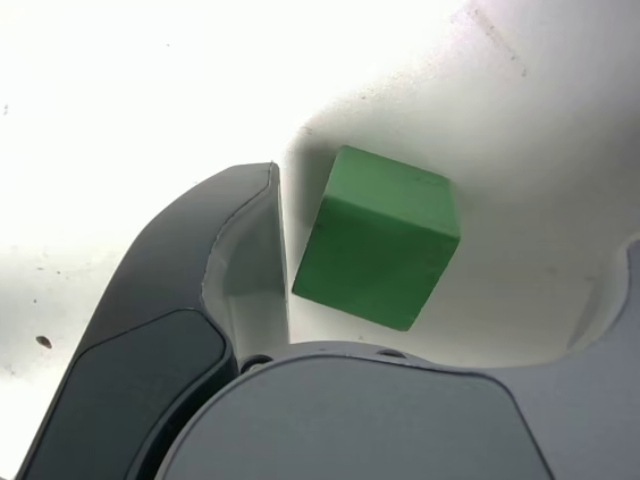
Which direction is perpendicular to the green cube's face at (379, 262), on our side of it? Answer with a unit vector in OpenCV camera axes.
x=-0.15, y=0.51, z=-0.84
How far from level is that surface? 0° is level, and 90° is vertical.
2°.
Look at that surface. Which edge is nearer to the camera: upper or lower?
Upper.
